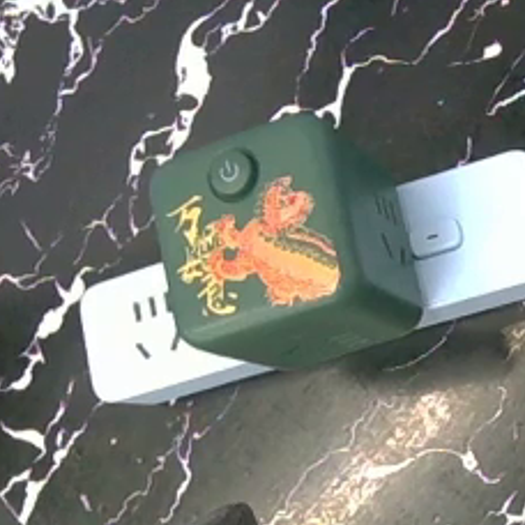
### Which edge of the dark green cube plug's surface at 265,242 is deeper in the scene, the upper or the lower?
upper

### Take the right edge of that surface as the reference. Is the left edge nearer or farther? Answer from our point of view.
farther

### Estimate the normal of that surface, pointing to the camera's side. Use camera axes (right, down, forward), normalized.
[-0.48, -0.22, -0.85]

